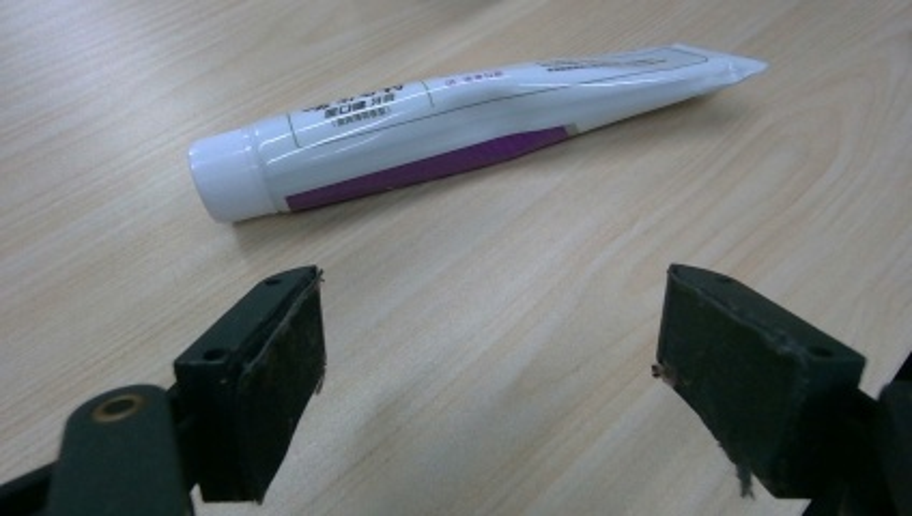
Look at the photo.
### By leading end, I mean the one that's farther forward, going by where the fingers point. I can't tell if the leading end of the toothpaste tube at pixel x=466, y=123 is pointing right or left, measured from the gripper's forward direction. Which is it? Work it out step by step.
Ends: right x=764, y=51; left x=197, y=189
Axis, left to right (right, down, forward): [0.94, -0.28, 0.18]
Fingers: [0.00, -0.30, 0.95]
Result: right

